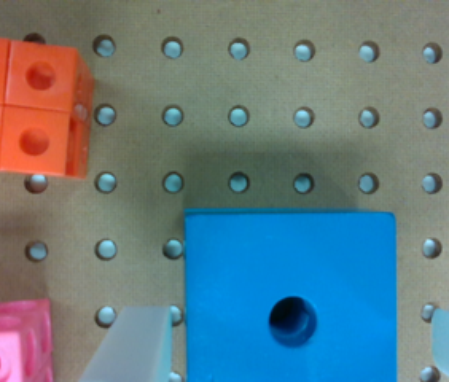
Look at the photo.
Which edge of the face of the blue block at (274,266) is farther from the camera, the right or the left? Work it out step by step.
Normal (right, down, forward): (0.14, 0.02, -0.99)
Result: Right.
